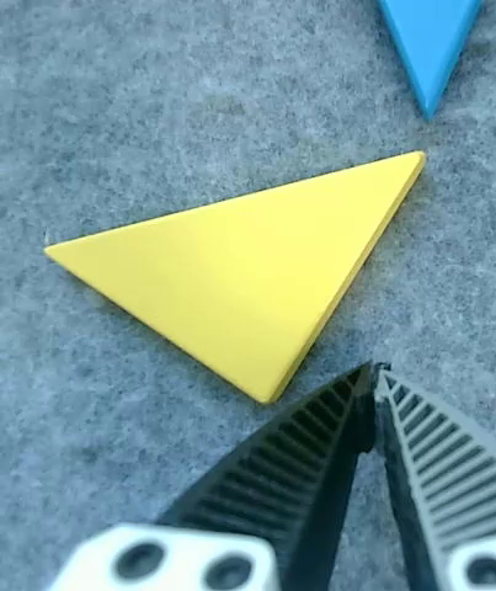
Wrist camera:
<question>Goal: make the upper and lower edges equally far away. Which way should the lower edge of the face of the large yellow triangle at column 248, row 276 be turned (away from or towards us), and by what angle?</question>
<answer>turn it 8° away from us</answer>
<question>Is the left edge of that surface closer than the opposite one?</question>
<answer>no</answer>
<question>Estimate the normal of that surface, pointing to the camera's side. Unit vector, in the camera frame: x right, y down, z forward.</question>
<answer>(-0.37, -0.09, -0.92)</answer>
